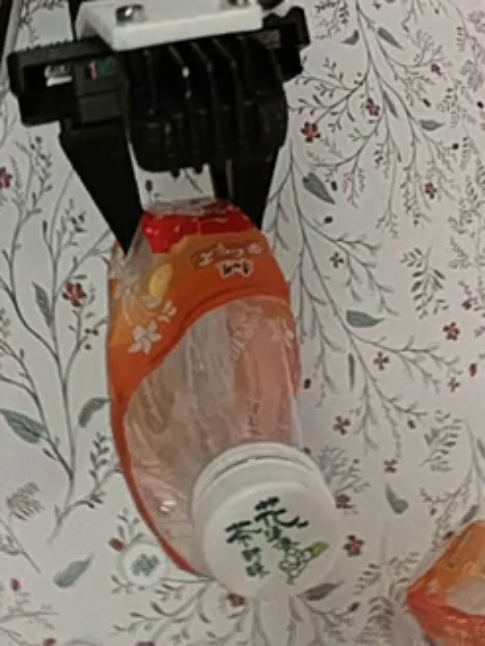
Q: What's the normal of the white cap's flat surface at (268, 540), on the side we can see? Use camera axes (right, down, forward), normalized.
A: [0.23, 0.09, -0.97]
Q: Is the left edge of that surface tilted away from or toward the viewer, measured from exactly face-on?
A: Toward the viewer
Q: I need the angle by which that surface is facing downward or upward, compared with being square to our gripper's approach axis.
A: 33° upward
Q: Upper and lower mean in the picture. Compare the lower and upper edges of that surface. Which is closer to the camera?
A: The upper edge
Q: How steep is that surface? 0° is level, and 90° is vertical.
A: 18°
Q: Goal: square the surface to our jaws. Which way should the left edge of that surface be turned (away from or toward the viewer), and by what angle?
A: Turn it 13° away from the viewer
